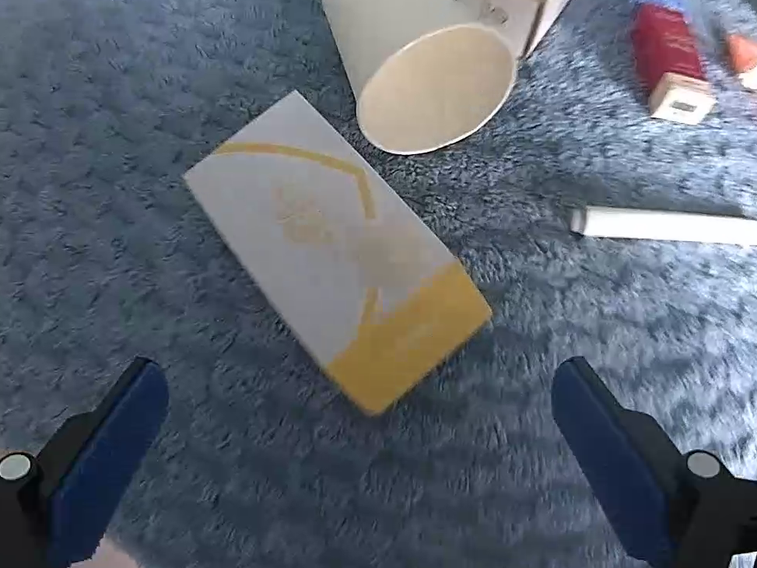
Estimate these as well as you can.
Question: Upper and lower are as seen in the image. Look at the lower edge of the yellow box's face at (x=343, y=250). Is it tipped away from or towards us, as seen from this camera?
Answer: towards

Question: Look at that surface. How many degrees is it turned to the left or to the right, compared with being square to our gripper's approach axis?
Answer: 6 degrees left

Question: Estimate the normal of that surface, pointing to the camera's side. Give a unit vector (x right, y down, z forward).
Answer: x=-0.03, y=-0.21, z=-0.98

